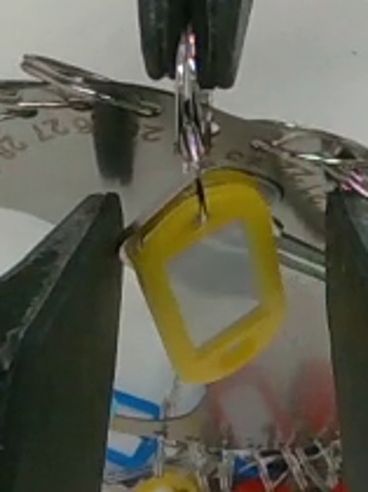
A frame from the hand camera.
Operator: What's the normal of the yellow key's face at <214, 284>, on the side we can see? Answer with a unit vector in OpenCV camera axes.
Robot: x=0.17, y=0.62, z=-0.77
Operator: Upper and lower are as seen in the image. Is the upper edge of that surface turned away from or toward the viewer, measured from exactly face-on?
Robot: toward the viewer
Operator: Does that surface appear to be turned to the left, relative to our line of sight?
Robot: no
